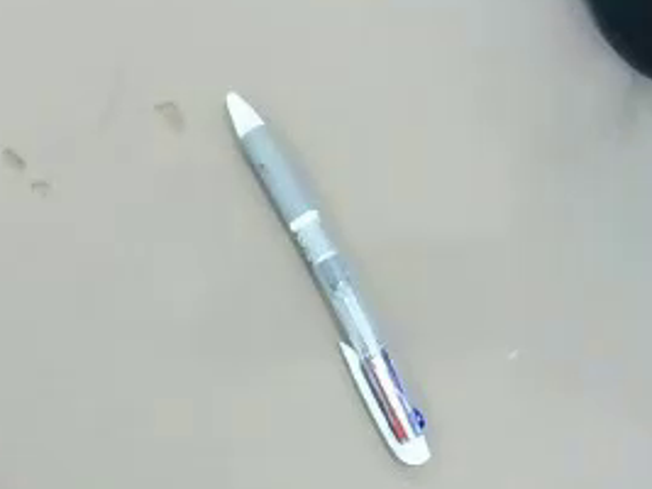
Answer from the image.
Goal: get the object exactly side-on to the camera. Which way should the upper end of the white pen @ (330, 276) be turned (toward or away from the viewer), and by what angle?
Turn it toward the viewer by 4 degrees.
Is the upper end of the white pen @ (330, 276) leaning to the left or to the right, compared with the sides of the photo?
Left.
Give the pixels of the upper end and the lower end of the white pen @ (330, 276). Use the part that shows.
(230, 92) and (416, 466)
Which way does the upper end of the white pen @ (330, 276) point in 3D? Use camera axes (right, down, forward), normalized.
(-0.46, -0.88, 0.09)
